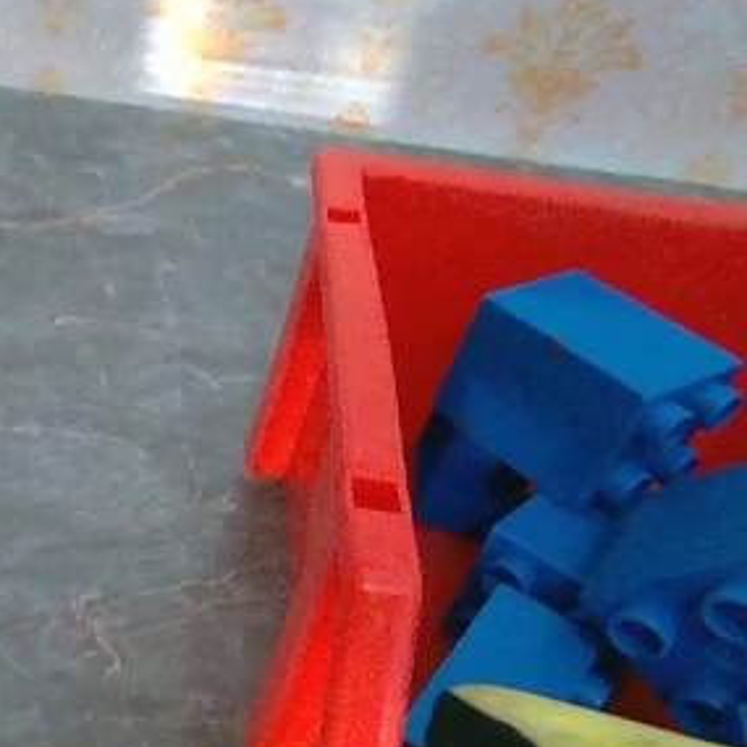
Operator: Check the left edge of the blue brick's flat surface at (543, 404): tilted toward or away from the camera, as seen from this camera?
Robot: away
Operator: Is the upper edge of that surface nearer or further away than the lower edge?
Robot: nearer
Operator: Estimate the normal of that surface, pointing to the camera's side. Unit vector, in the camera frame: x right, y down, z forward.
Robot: x=-0.66, y=0.16, z=-0.73
